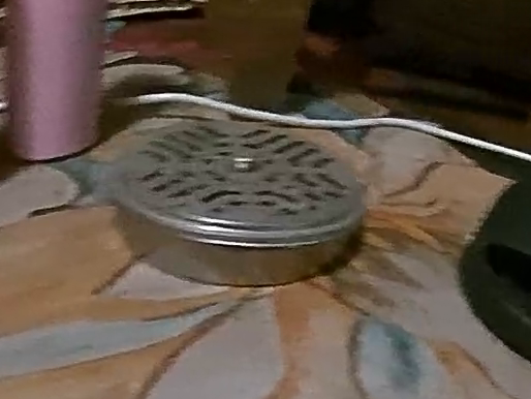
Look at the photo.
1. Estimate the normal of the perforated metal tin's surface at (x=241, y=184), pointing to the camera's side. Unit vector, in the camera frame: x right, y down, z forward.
x=0.17, y=-0.85, z=-0.50
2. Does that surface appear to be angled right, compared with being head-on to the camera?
Yes.
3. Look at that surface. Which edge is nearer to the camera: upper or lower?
Lower.
